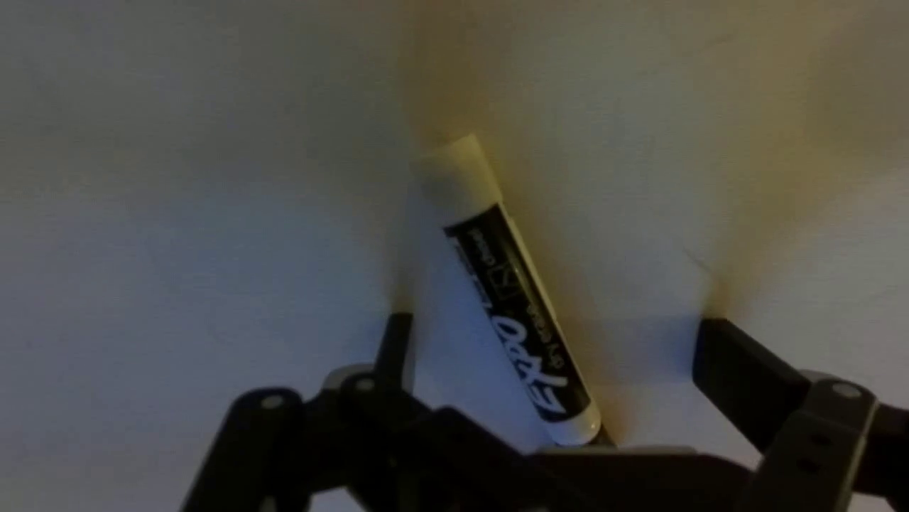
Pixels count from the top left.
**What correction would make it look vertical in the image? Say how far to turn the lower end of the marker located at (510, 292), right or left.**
turn it 24 deg left

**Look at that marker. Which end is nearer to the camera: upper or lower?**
upper

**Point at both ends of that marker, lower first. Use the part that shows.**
(581, 450) and (444, 145)

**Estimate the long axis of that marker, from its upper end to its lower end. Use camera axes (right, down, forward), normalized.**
x=0.41, y=0.89, z=0.21

